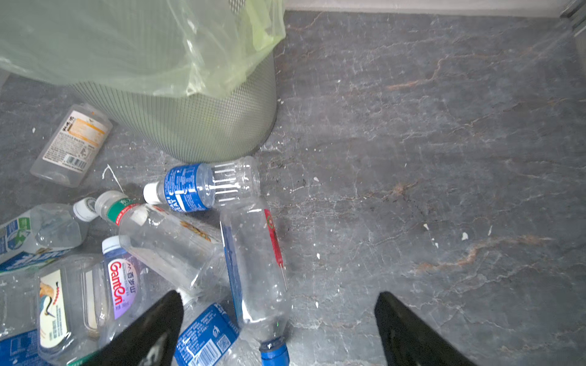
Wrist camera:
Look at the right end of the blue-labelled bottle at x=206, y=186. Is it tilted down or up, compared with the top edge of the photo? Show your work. Ends: right x=259, y=178; left x=144, y=197
Result: up
